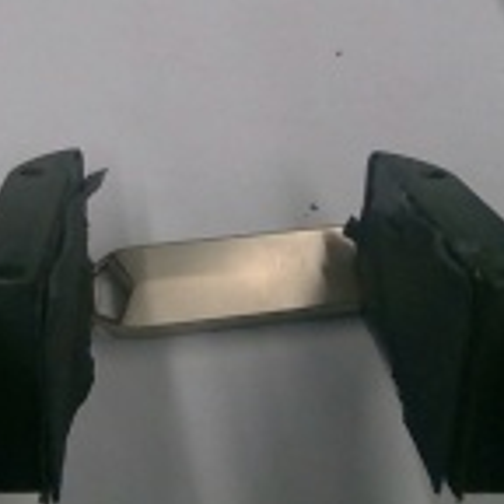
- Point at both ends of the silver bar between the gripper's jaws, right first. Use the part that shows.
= <355, 268> and <94, 300>
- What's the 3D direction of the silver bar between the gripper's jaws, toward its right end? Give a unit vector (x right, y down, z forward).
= (0.96, -0.12, 0.24)
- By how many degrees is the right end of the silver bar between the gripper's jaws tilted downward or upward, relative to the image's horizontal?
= Upward by 7 degrees
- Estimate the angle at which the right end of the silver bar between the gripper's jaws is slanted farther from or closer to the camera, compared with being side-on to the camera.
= Farther from the camera by 12 degrees
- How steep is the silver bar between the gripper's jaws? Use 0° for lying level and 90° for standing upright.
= 2 degrees
